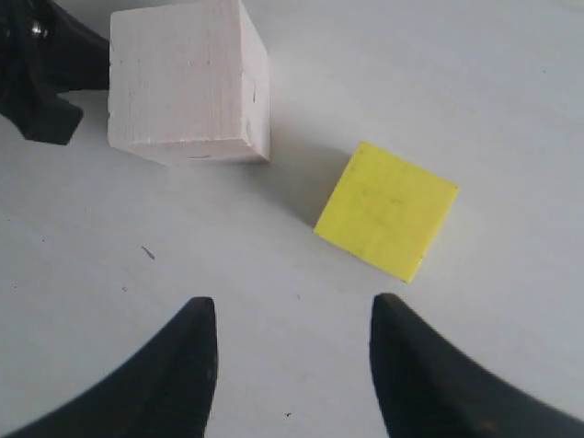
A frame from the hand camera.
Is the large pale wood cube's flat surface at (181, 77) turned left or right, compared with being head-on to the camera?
Left
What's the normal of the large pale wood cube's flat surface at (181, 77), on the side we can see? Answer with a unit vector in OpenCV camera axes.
(-0.16, -0.03, -0.99)
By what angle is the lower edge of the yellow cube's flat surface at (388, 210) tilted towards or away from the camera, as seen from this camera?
4° towards
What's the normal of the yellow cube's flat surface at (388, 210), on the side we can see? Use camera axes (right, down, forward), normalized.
(-0.17, -0.05, -0.98)
